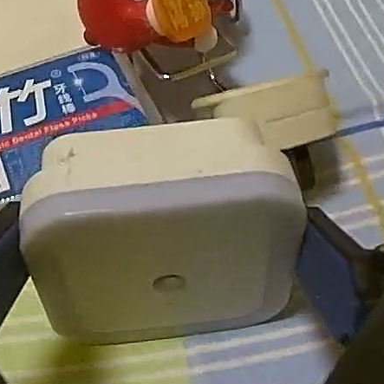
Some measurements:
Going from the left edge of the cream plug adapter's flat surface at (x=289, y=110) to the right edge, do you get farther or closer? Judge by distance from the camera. farther
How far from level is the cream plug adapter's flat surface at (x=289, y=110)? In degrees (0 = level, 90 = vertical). 29 degrees
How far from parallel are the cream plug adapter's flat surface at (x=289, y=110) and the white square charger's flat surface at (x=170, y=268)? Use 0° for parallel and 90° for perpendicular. 61 degrees
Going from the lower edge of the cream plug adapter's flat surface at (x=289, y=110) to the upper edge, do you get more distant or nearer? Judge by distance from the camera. more distant
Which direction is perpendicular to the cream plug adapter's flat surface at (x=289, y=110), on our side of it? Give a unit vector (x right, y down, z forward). (0.29, -0.22, -0.93)
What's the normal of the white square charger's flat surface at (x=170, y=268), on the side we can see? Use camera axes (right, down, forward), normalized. (0.12, 0.74, -0.66)
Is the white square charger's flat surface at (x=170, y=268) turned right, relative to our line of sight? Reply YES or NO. YES
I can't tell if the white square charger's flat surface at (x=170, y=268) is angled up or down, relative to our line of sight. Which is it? down
